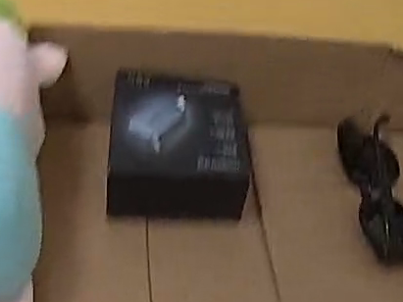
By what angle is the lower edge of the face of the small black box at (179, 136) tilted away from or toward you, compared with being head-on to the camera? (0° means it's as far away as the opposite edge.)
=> 46 degrees toward
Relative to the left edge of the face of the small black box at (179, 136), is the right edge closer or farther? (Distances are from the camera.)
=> farther
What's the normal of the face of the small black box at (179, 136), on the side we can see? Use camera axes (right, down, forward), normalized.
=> x=0.16, y=-0.70, z=-0.70
